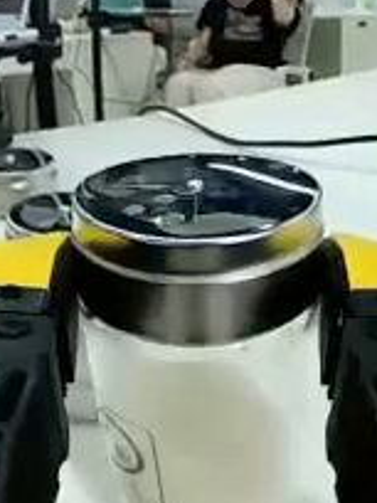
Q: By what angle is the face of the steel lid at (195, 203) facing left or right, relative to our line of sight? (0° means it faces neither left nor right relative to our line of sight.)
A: 1 degree left.
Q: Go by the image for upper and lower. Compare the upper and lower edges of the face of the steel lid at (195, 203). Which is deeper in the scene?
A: The upper edge.
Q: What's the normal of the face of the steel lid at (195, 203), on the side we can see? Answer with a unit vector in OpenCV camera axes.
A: x=-0.02, y=-0.85, z=-0.53
